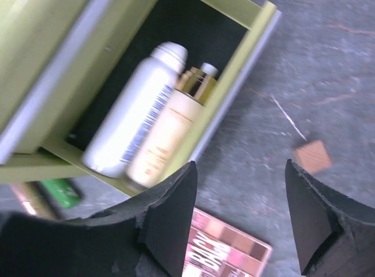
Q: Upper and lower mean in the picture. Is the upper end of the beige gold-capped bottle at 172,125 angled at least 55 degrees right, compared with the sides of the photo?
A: no
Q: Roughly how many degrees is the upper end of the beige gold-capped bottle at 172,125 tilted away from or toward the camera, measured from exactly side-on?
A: 0 degrees
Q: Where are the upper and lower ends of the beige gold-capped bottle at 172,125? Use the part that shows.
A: 208,63 and 133,190
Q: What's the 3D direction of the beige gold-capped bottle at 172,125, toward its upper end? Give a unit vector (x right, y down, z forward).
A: (0.49, -0.87, -0.01)
